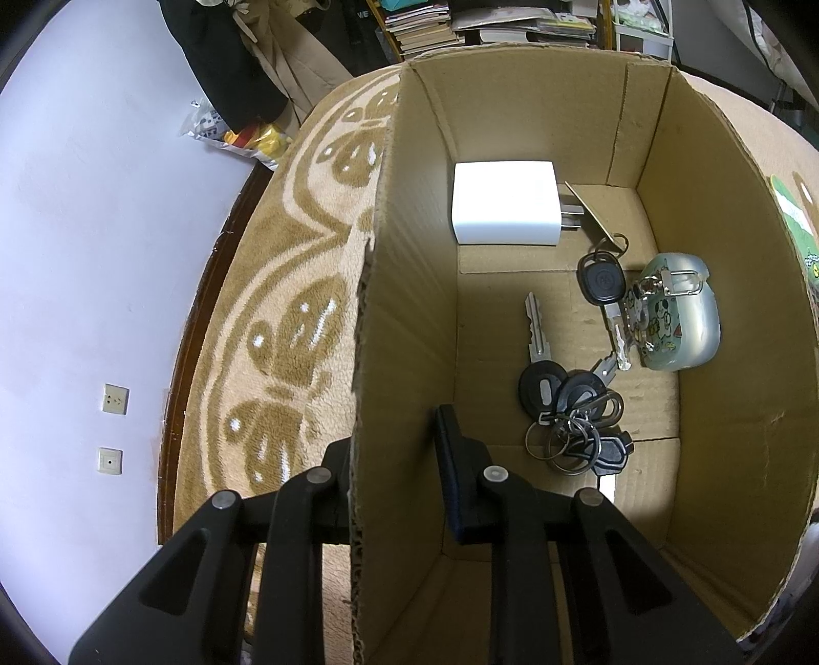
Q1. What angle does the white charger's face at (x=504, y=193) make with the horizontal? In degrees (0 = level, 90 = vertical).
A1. 6°

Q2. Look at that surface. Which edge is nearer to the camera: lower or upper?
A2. the lower edge

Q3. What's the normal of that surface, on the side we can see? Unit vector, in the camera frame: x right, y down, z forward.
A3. (-0.30, -0.26, -0.92)

